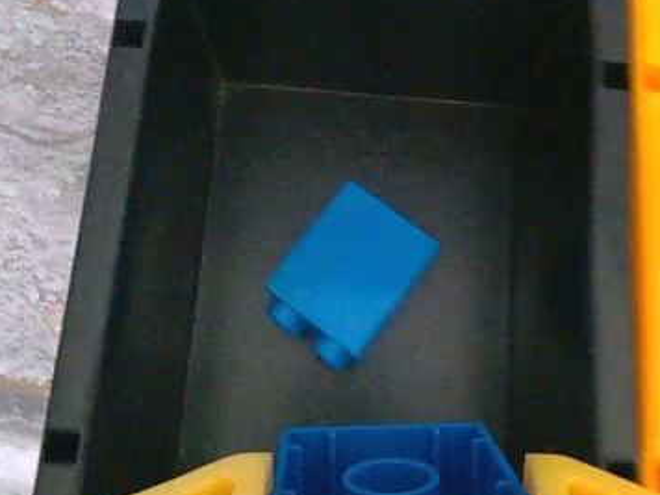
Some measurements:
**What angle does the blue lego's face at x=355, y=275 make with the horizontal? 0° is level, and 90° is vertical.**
0 deg

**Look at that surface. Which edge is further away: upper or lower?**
The upper edge

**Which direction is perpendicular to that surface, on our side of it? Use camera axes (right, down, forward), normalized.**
(-0.02, -0.21, -0.98)

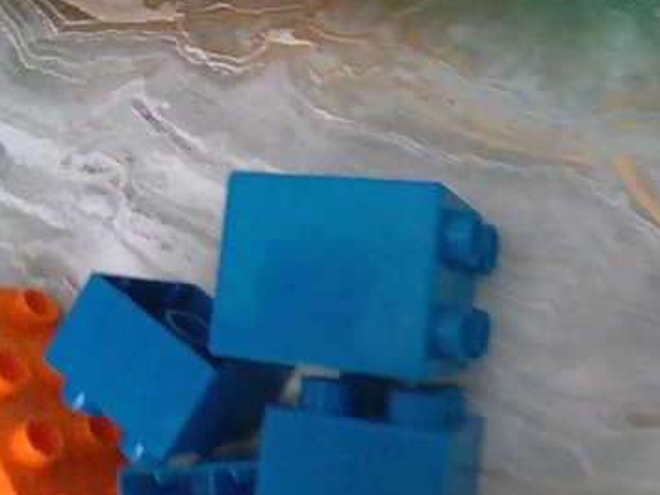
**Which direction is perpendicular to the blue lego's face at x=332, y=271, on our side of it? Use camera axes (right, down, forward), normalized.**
(-0.39, -0.11, -0.91)

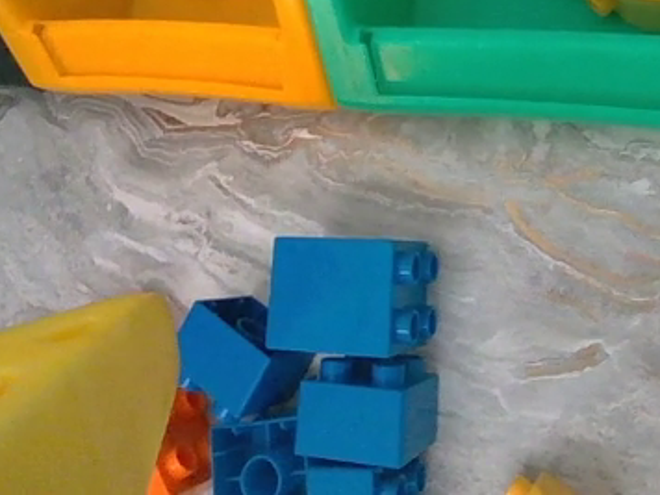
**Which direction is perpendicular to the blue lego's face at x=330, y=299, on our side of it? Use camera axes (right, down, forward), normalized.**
(-0.43, -0.01, -0.90)

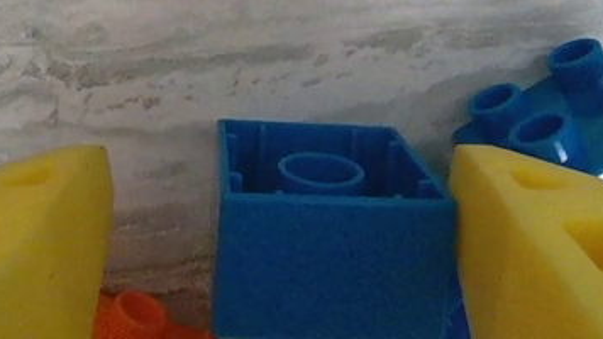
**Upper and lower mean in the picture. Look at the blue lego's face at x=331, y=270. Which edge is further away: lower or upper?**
The lower edge

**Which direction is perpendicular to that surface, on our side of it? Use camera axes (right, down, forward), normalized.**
(0.14, 0.32, -0.94)

